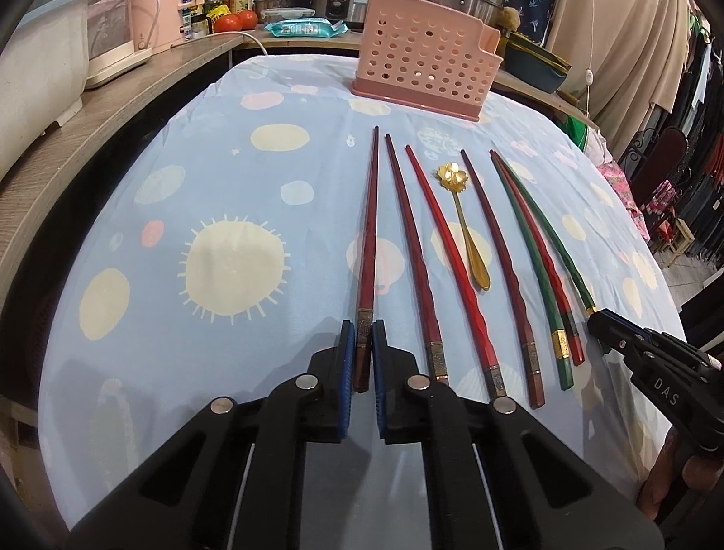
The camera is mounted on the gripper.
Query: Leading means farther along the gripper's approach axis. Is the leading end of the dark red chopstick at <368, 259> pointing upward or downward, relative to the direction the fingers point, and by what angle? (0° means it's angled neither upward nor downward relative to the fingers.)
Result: up by 37°
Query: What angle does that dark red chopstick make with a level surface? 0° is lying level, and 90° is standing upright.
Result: 1°
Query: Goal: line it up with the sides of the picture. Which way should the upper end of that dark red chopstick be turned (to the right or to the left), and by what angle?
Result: turn it left by 4°
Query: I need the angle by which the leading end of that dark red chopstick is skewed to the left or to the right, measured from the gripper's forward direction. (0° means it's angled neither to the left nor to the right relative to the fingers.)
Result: right by 5°
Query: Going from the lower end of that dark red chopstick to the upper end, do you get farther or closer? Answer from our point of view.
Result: farther
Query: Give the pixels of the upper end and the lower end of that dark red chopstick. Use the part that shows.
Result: <376, 126> and <359, 392>
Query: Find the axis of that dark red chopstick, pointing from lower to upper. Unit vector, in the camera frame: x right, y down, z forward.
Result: [0.06, -0.83, 0.56]
